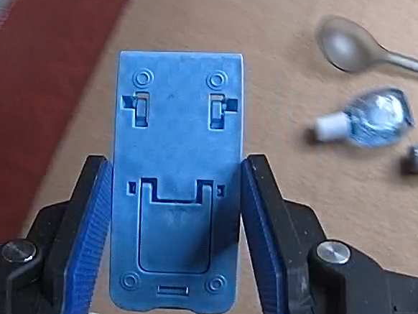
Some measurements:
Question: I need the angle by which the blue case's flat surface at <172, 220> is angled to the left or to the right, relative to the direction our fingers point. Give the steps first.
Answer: Normal (right, down, forward): [0.06, 0.05, -1.00]
Fingers: [-0.07, -0.47, 0.88]
Result: left by 1°

